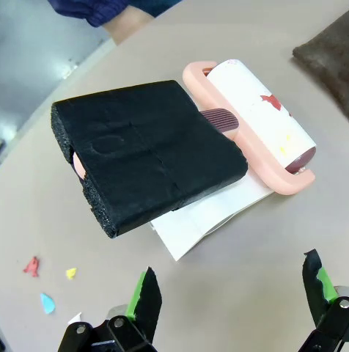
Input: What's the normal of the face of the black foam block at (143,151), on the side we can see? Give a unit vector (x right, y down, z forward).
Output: [0.28, -0.51, -0.81]
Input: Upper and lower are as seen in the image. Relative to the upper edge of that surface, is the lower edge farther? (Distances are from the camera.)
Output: no
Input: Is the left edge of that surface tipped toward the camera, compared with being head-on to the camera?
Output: yes
